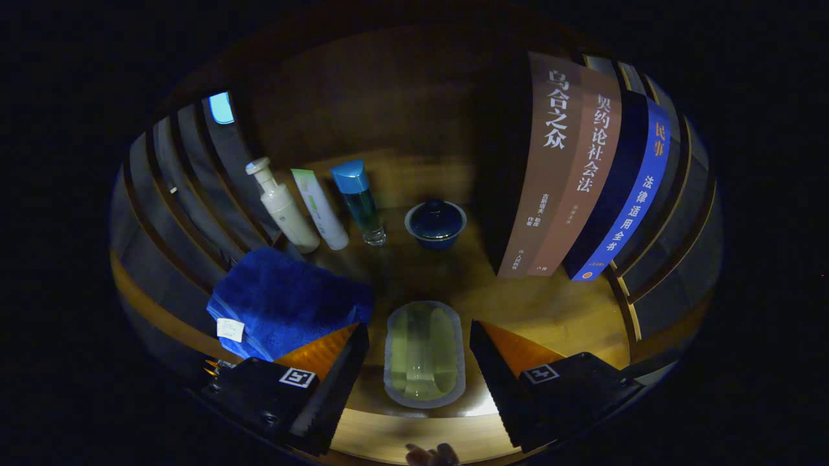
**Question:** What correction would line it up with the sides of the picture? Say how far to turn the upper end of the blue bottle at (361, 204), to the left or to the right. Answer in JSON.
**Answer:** {"turn": "right", "degrees": 22}

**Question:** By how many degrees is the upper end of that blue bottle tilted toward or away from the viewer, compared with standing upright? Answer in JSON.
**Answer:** {"direction": "toward", "degrees": 3}

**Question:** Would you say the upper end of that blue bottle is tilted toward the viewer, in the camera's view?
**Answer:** Yes

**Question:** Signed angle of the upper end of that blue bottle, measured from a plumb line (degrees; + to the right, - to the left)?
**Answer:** 1

